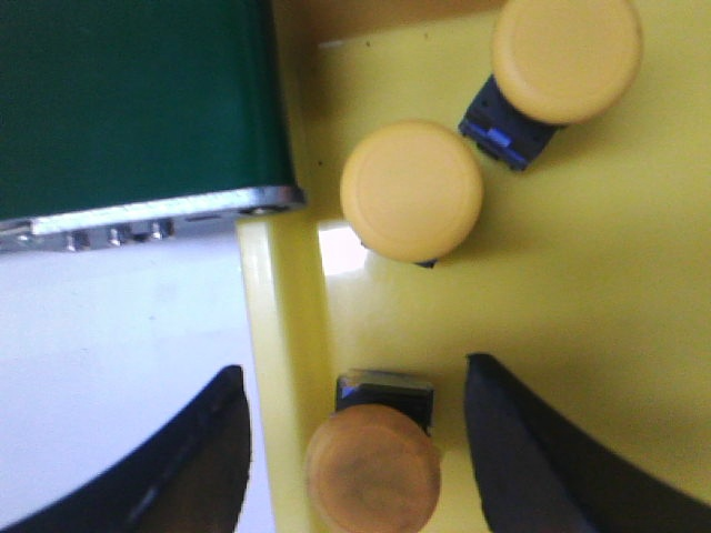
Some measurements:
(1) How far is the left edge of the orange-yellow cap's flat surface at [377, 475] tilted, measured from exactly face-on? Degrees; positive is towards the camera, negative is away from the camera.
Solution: -3
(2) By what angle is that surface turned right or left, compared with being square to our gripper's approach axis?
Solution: 5° left
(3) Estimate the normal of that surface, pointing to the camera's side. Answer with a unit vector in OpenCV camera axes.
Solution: x=-0.09, y=-0.01, z=-1.00
